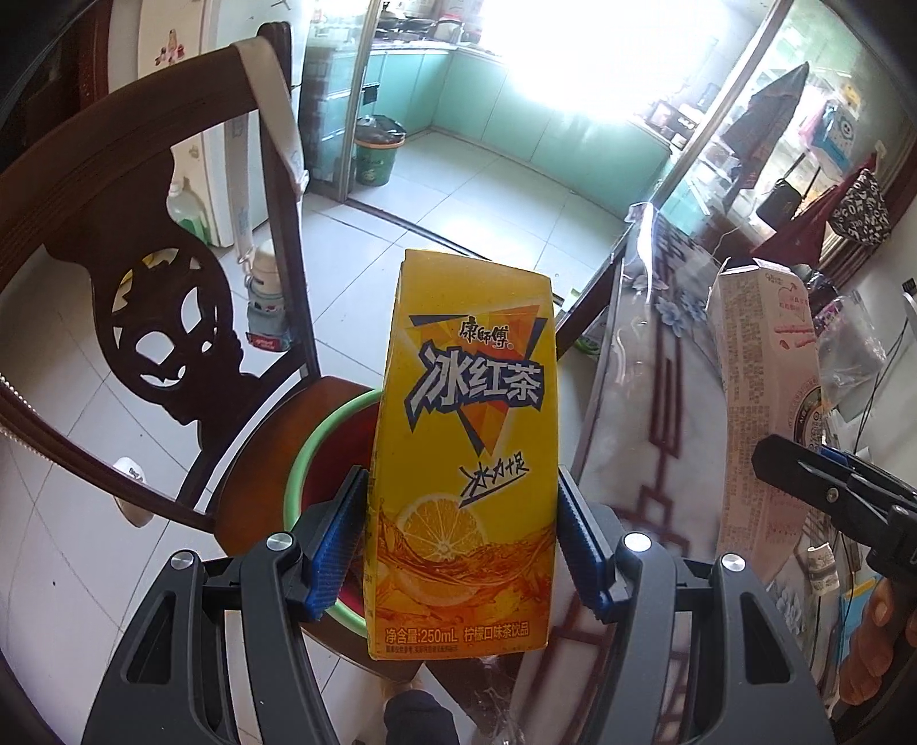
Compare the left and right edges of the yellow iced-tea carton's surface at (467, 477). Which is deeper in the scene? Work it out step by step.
Normal (right, down, forward): [0.24, -0.27, -0.93]
Result: The right edge.
